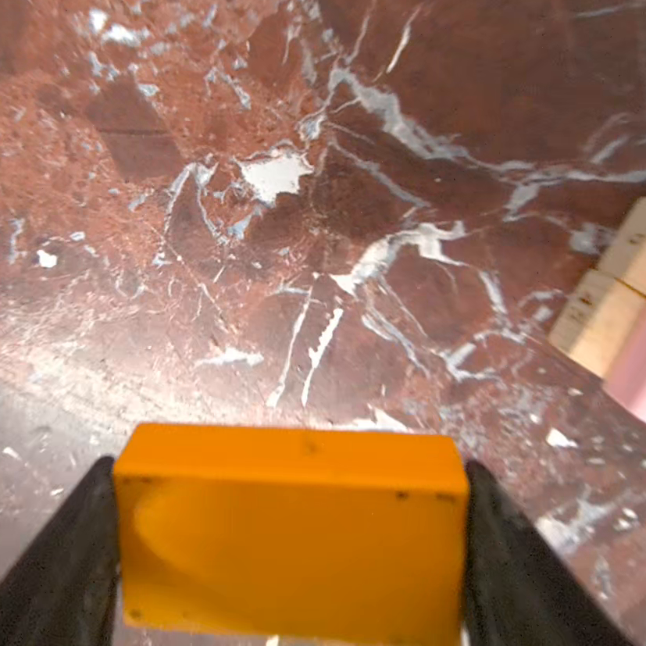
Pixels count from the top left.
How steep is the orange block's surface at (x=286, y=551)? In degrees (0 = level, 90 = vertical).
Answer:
3 deg
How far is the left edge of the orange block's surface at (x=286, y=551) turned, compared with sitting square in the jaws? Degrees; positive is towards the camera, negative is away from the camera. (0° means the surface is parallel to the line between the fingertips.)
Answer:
-6
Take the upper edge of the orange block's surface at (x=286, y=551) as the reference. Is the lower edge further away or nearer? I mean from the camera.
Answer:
further away
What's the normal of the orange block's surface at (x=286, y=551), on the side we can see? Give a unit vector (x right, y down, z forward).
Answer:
[-0.03, 0.33, -0.94]
